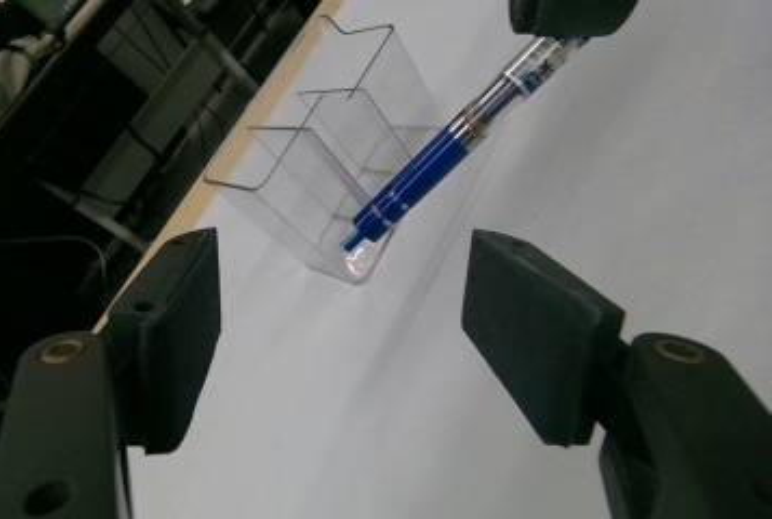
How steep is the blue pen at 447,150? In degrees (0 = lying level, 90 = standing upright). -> 9 degrees
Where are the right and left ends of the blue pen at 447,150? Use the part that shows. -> 572,27 and 345,250
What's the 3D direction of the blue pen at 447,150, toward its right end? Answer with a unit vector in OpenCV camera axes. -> x=0.71, y=-0.67, z=-0.20
